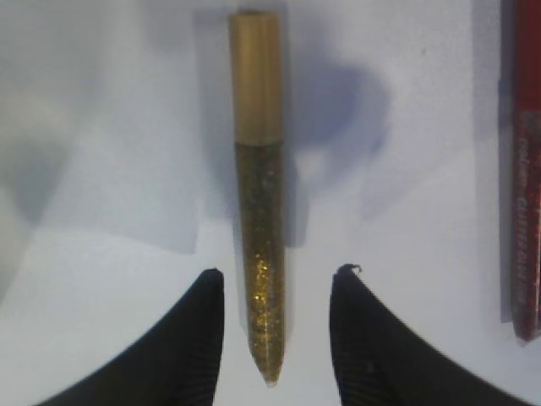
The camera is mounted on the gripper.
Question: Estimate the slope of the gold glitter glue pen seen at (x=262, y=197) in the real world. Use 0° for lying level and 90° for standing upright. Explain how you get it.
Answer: Ends: lower (x=269, y=386); upper (x=255, y=11)
Axis, upper to lower (right, down, forward): [0.03, 0.90, 0.44]
Up: [0.06, 0.50, -0.86]
Result: 4°.

